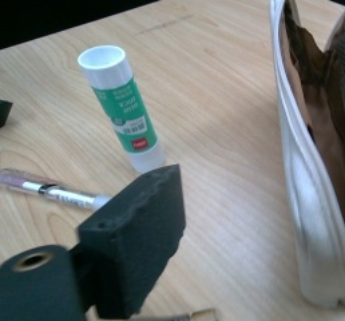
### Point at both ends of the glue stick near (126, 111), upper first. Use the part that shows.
(93, 47) and (154, 168)

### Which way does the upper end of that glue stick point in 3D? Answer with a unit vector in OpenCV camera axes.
[-0.25, -0.64, -0.72]

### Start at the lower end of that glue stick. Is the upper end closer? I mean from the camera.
Yes.

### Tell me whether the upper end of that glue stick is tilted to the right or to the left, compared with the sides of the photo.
Left.

